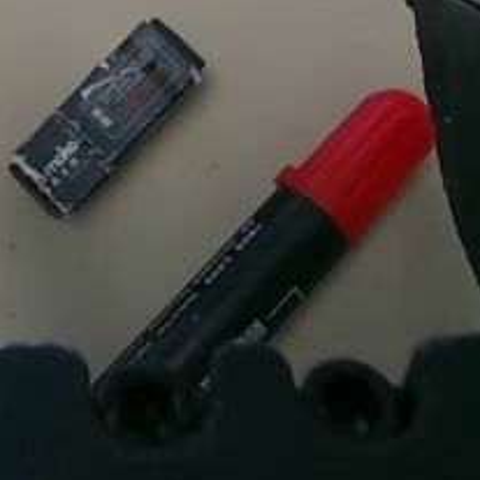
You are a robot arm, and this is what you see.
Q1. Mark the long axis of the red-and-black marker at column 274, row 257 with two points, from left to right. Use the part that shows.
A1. column 115, row 409 and column 429, row 108

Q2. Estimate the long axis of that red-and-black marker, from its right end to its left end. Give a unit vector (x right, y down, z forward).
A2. [-0.72, 0.66, -0.22]

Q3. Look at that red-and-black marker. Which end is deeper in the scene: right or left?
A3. Right.

